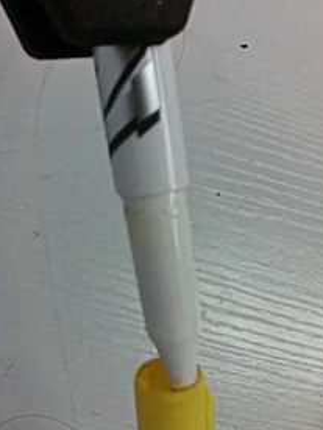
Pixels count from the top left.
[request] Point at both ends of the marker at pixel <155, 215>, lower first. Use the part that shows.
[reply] <184, 387> and <128, 42>
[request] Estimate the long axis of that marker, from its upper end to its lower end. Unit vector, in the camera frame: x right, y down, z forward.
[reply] x=0.15, y=0.96, z=0.24
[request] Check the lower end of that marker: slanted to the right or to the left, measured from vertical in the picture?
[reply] Right.
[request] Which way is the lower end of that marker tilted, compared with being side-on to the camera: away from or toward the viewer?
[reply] Away.
